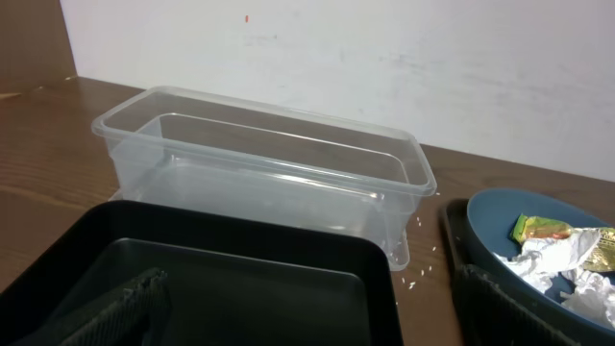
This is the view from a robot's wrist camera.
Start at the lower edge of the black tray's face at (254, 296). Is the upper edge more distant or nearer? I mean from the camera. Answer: more distant
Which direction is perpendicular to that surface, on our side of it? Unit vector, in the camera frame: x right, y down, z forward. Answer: (0.15, -0.83, -0.54)
